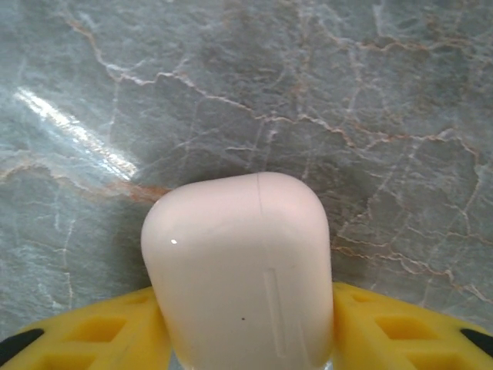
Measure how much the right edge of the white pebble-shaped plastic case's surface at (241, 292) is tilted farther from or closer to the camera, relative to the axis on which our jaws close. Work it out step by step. Normal (right, down, forward): [-0.02, 0.33, -0.94]
Line between the fingertips: [1.00, 0.00, -0.01]
Result: 1° closer to the camera
